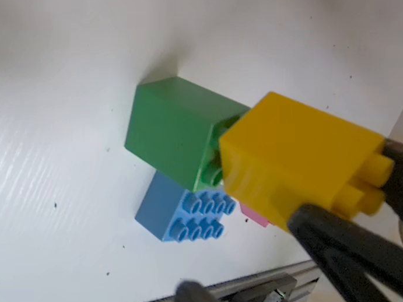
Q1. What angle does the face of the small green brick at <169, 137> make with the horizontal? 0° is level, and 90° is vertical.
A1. 83°

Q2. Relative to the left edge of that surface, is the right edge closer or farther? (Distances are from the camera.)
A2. closer

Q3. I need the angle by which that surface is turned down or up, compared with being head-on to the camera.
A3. down by 18°

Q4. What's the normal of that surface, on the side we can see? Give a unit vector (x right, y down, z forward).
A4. x=-0.42, y=0.29, z=-0.86

